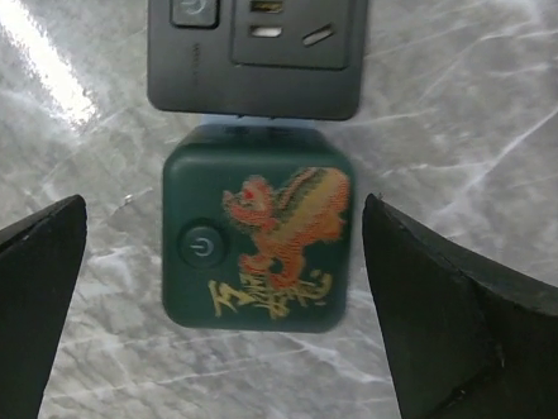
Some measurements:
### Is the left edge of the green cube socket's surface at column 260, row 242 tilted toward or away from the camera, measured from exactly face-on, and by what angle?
0°

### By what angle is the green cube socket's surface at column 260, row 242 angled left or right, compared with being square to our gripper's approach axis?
left by 2°

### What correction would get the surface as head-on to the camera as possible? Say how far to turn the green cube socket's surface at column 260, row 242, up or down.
turn it up by 20°

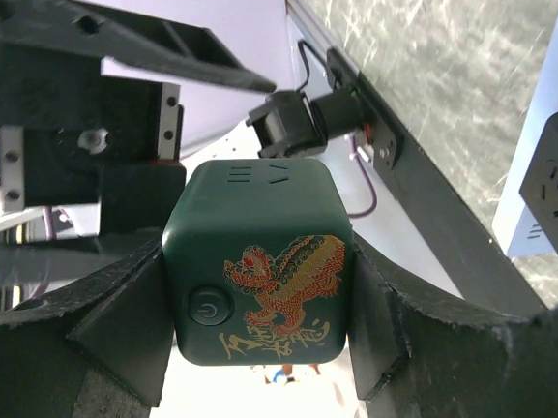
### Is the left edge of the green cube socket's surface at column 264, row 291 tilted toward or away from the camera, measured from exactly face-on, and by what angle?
away by 6°

